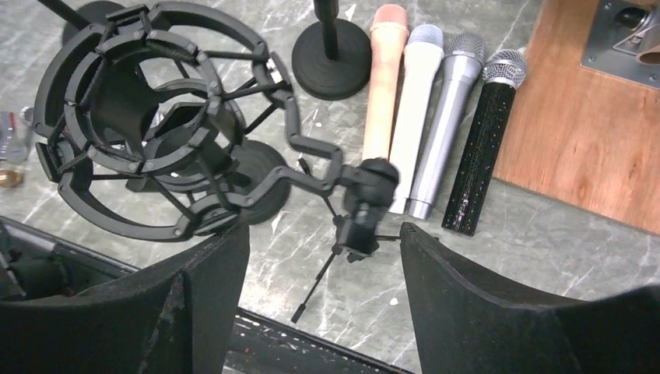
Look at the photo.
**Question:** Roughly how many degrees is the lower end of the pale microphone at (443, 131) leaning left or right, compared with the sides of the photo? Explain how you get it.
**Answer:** Ends: lower (417, 217); upper (473, 33)
Result: 17° left

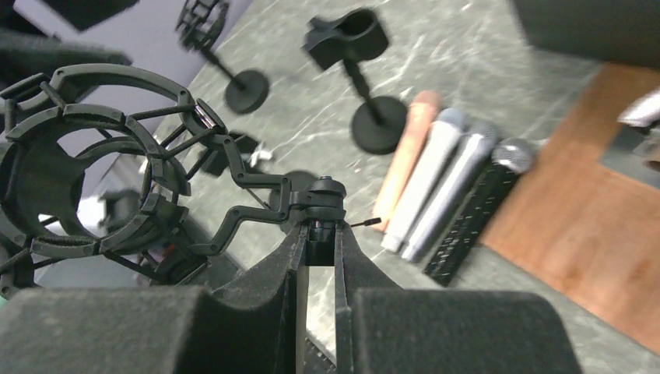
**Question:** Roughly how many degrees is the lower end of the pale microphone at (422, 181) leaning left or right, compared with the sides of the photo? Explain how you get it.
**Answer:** Ends: lower (389, 250); upper (457, 109)
Result: 26° left

